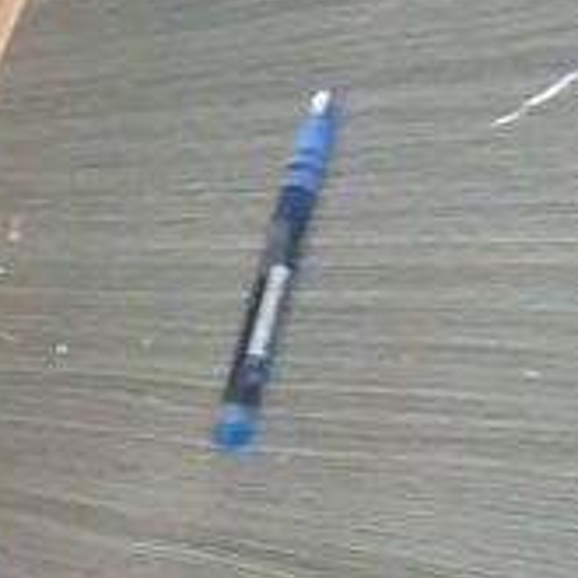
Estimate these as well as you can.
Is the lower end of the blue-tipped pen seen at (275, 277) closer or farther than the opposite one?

closer

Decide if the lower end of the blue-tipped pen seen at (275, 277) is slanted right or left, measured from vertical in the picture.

left

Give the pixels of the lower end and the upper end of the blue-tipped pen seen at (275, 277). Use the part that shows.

(227, 447) and (326, 92)

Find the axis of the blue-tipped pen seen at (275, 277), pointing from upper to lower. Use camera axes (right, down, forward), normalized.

[-0.20, 0.87, -0.45]

